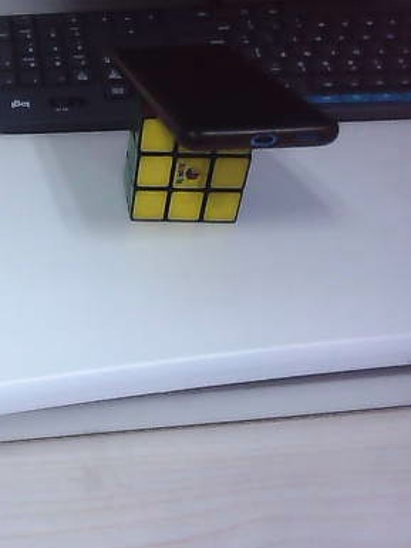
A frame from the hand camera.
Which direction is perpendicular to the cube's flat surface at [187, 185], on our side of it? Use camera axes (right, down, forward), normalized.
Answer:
(0.17, 0.55, -0.82)
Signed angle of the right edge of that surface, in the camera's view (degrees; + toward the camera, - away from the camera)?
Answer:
-10
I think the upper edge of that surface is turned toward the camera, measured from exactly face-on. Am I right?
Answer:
Yes
